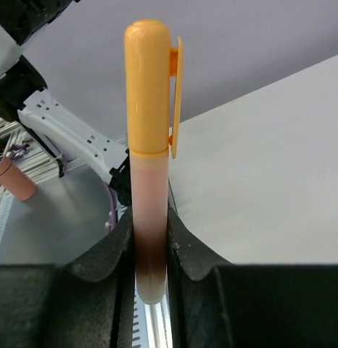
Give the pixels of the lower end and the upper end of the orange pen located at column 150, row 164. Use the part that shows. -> column 149, row 303 and column 151, row 19
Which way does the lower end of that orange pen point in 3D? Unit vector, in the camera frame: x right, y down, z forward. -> (-0.04, 0.87, 0.49)
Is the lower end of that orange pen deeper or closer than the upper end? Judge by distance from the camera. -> deeper
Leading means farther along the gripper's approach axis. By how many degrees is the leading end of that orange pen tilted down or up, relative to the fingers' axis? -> 70° up
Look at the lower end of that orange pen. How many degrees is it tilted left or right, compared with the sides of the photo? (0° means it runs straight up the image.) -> 0°
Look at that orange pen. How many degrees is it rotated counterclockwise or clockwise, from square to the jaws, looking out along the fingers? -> 1° clockwise
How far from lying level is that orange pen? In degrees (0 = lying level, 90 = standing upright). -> 61°
